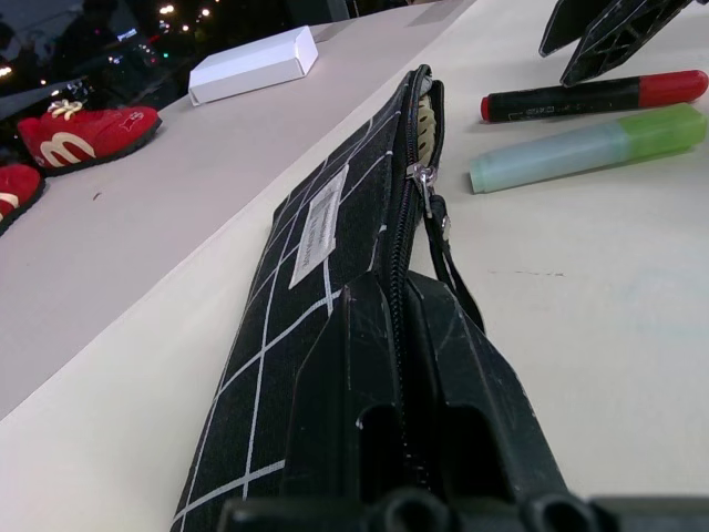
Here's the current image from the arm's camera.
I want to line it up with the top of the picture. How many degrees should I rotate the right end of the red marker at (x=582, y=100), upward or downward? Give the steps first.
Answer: Ends: right (x=708, y=86); left (x=481, y=110)
Result: Turn it downward by 6 degrees
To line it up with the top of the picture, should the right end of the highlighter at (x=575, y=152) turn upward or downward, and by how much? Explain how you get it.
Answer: Ends: right (x=706, y=120); left (x=471, y=177)
Result: Turn it downward by 14 degrees
